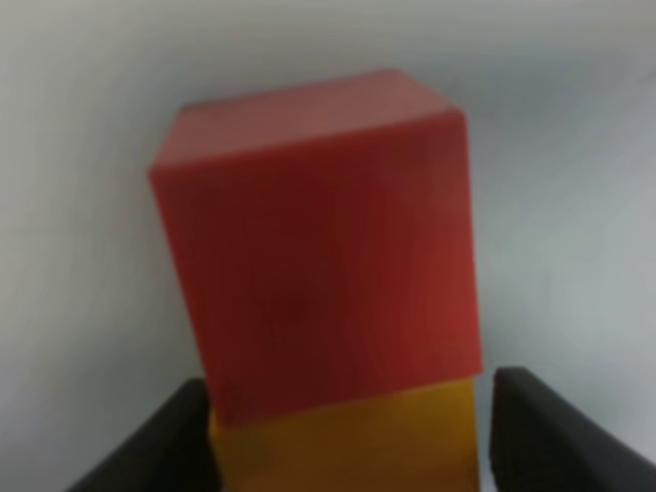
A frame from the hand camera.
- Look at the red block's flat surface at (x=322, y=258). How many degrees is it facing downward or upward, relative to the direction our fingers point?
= 2° down
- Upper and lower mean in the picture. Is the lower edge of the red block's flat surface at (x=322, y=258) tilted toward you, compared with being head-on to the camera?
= No
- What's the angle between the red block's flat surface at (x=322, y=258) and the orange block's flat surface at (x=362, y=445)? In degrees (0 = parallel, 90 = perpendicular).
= 2°
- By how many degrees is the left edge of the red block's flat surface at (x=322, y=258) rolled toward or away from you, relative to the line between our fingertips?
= 7° toward
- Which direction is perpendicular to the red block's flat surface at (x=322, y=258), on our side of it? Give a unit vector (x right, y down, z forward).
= [0.13, 0.40, -0.91]
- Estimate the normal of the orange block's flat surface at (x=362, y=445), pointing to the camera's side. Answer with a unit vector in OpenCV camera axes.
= [0.12, 0.42, -0.90]
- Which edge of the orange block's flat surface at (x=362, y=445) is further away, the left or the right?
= Right
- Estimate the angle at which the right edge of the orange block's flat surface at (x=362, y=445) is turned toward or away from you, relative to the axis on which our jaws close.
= 6° away
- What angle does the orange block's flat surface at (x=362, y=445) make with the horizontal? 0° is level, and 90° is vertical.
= 2°
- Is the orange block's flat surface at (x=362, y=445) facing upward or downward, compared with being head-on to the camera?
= Down
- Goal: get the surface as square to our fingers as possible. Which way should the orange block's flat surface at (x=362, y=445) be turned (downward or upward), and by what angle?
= Turn it 3° up
